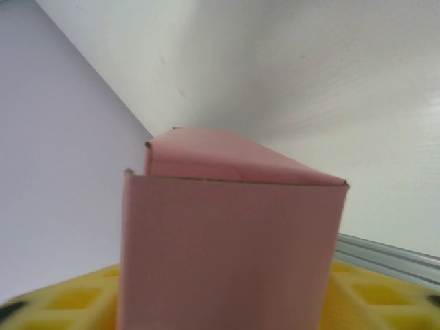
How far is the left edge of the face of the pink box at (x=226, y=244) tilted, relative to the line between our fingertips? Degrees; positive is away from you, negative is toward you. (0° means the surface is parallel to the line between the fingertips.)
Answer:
-10
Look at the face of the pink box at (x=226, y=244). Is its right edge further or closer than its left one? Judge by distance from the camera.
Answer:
further
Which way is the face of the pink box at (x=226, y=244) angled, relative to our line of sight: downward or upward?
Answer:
down
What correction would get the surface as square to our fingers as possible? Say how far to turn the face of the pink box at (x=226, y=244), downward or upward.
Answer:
turn it down by 14 degrees
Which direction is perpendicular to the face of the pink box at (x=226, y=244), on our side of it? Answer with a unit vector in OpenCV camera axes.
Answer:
(0.16, 0.21, -0.97)
